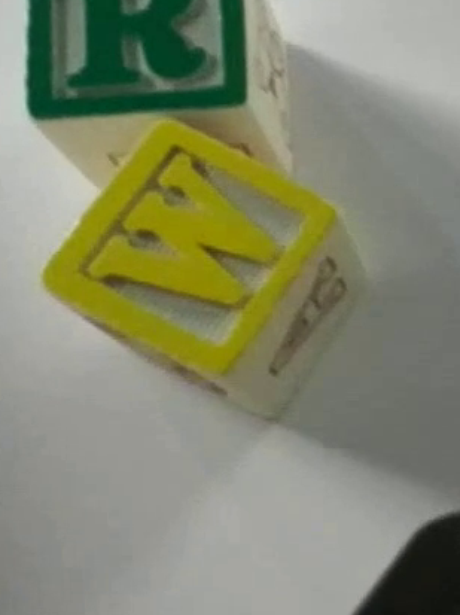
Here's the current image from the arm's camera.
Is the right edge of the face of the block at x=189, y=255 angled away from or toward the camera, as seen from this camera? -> Toward
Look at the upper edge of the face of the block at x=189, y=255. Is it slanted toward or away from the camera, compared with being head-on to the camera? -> Away
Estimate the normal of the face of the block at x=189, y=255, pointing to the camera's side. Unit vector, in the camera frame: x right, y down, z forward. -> [-0.21, -0.30, -0.93]
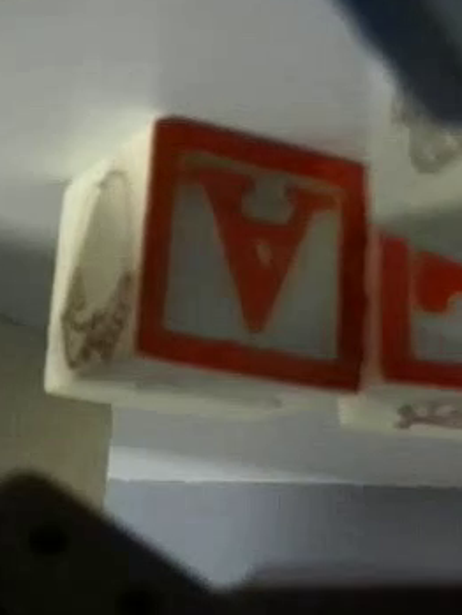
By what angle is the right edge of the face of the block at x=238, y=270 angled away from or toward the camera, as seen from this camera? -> Away by 15°
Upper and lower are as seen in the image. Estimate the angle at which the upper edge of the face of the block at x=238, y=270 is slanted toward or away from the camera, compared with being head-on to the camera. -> Away by 17°
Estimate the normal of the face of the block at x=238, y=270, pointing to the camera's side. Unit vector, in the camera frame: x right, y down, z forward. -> [0.25, -0.25, -0.93]
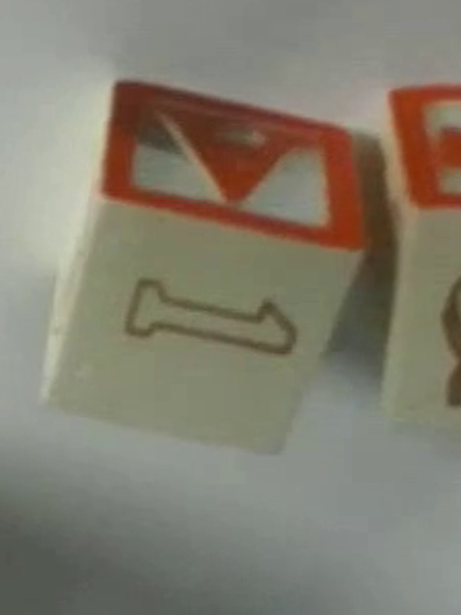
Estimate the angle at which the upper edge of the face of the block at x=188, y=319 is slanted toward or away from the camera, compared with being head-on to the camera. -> Toward by 34°
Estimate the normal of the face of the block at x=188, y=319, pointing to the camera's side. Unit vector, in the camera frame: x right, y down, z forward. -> [0.03, 0.56, -0.83]
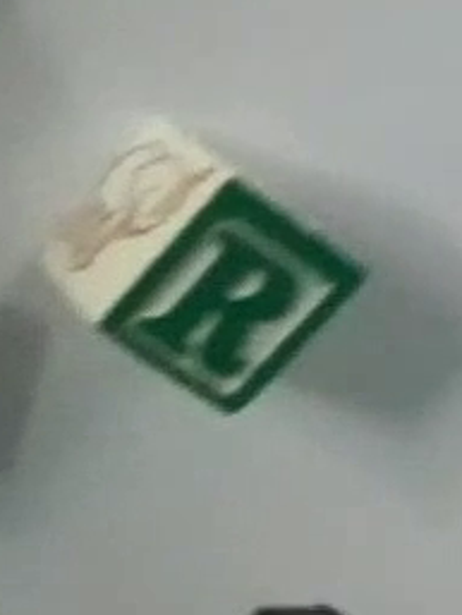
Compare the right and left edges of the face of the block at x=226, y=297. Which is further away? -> Right
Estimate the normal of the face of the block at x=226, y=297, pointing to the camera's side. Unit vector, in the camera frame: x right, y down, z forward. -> [0.38, 0.39, -0.84]
